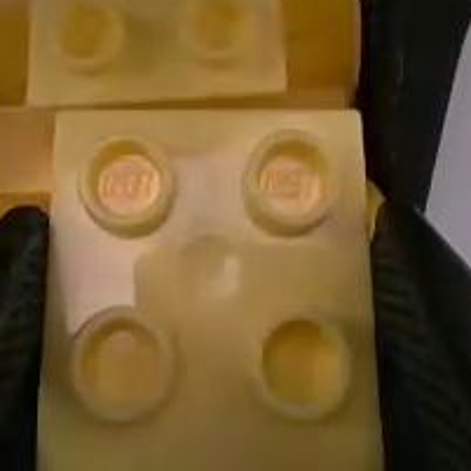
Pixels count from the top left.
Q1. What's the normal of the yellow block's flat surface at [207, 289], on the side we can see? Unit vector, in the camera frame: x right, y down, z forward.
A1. (0.05, -0.11, -0.99)

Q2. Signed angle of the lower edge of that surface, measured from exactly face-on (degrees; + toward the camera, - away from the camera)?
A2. 3

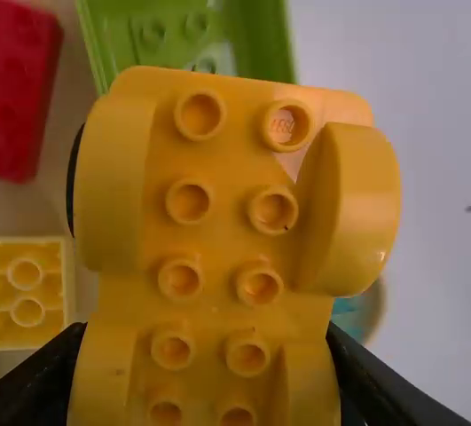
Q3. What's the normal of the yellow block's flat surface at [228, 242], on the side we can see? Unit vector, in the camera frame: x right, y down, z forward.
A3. (0.13, 0.19, -0.97)

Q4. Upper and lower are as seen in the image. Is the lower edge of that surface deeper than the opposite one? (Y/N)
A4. Y

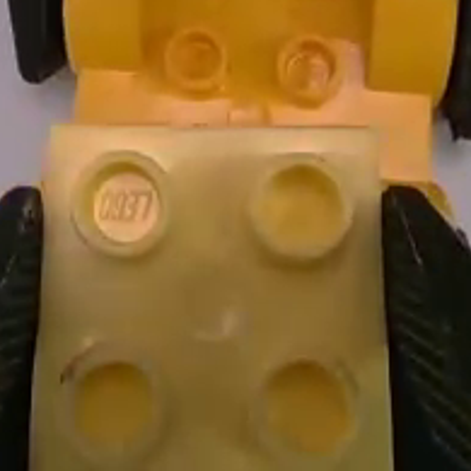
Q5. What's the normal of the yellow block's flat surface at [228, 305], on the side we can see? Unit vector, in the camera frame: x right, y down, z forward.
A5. (0.00, 0.09, -1.00)

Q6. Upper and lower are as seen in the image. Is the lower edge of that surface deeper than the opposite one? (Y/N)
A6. Y

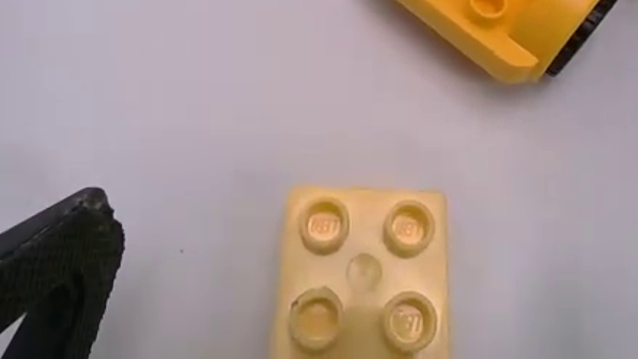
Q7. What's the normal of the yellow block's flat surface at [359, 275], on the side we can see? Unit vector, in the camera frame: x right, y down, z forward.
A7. (-0.01, -0.28, -0.96)

